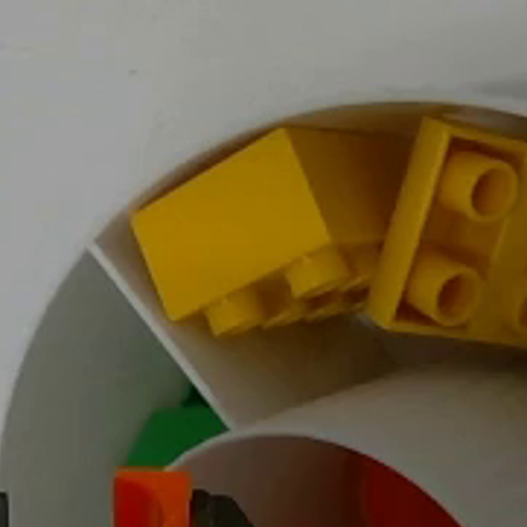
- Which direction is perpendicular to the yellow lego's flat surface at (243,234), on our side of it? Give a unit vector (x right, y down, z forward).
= x=-0.47, y=0.04, z=-0.88
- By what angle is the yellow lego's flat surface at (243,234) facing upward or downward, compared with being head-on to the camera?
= down by 2°
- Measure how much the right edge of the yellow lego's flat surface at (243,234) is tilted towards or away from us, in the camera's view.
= towards by 29°
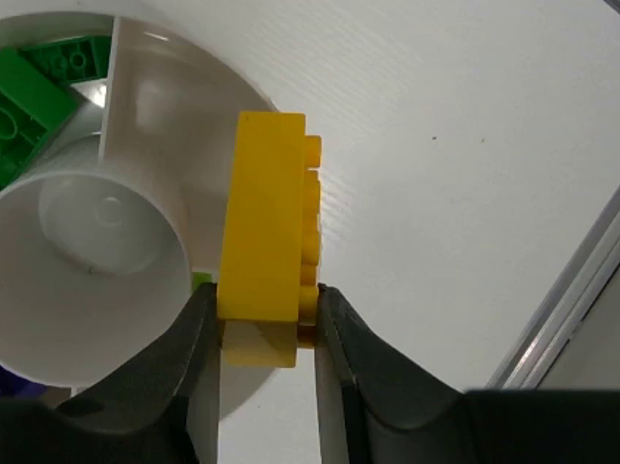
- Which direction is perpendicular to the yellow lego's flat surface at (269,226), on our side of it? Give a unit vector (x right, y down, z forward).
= x=0.07, y=-0.44, z=-0.89
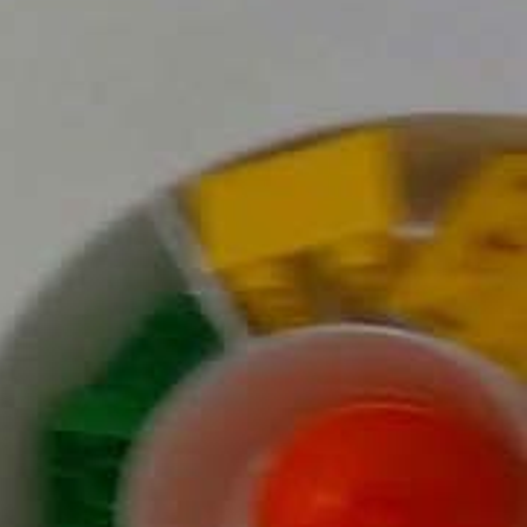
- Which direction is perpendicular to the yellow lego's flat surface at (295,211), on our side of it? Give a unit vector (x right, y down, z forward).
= x=-0.14, y=-0.25, z=-0.96
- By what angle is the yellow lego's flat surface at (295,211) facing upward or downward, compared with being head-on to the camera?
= up by 16°
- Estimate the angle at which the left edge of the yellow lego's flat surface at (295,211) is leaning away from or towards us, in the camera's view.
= away by 8°
